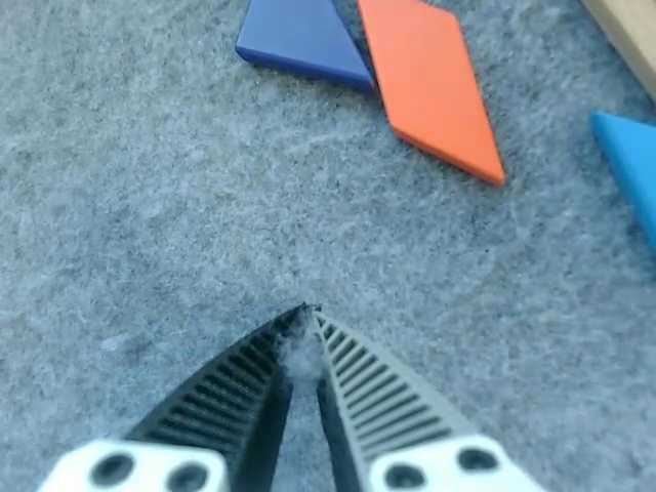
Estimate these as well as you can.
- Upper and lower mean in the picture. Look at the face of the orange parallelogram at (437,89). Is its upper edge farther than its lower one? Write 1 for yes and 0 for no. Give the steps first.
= Normal (right, down, forward): [-0.25, -0.07, -0.97]
Result: 1
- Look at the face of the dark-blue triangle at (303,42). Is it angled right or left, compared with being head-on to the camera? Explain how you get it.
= Normal (right, down, forward): [-0.27, -0.05, -0.96]
Result: Left.
